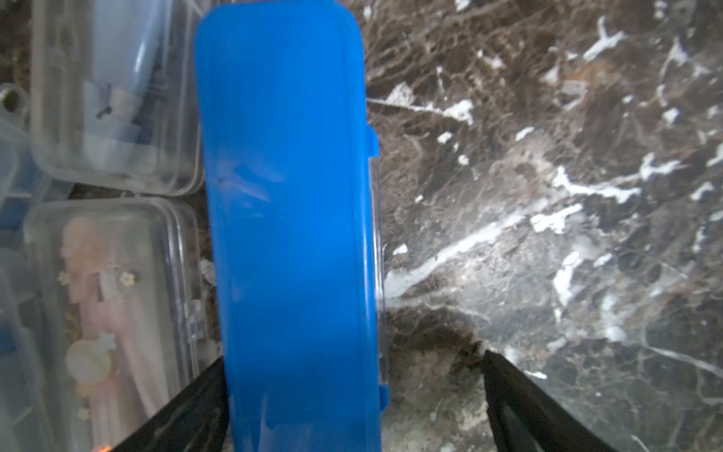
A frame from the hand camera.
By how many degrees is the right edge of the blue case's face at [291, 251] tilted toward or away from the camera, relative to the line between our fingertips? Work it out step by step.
Normal (right, down, forward): x=0.03, y=0.08, z=-1.00
Line between the fingertips: x=1.00, y=0.00, z=0.01
Result: 1 degree away from the camera.
